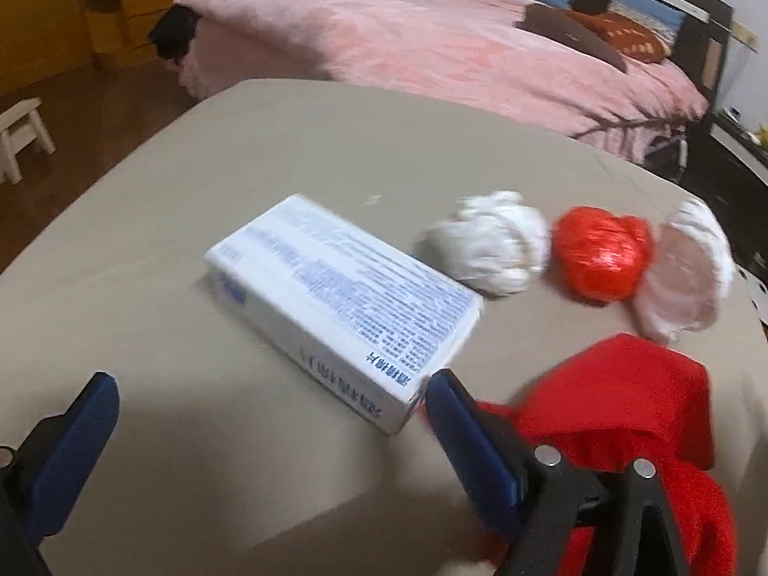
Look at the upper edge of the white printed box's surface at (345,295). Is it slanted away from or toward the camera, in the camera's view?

away

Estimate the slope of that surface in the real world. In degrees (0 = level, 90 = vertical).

4 degrees

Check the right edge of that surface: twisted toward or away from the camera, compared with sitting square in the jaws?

toward

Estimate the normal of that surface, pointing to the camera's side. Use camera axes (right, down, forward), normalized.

(0.09, -0.63, -0.77)

